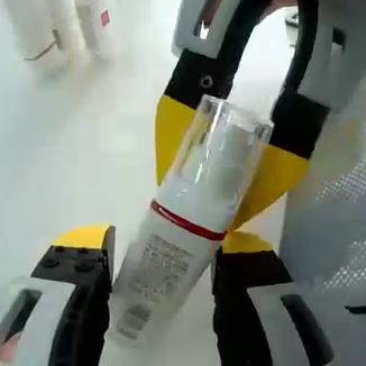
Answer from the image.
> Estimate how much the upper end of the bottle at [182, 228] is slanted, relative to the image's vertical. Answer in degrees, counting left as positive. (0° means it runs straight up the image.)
-27
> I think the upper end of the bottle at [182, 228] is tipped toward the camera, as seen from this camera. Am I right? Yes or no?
yes
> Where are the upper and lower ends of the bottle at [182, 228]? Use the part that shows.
[237, 106] and [115, 341]
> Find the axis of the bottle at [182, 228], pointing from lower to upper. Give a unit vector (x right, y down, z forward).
(0.39, -0.89, -0.24)
